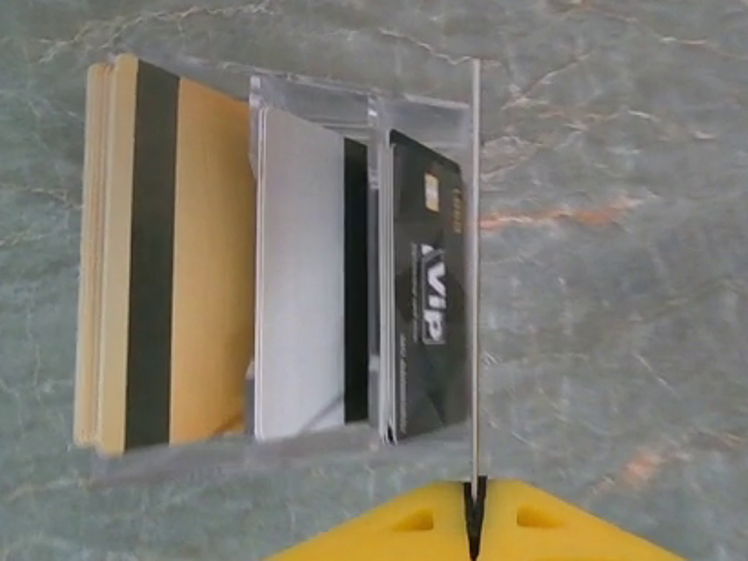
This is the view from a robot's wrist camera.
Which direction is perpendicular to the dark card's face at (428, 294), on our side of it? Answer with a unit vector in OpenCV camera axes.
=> x=0.85, y=-0.06, z=-0.53
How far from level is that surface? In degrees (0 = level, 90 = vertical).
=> 44 degrees
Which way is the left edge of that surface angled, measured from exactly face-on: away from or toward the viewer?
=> toward the viewer
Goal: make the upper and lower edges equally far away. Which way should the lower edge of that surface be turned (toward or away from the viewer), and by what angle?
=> turn it 7 degrees away from the viewer
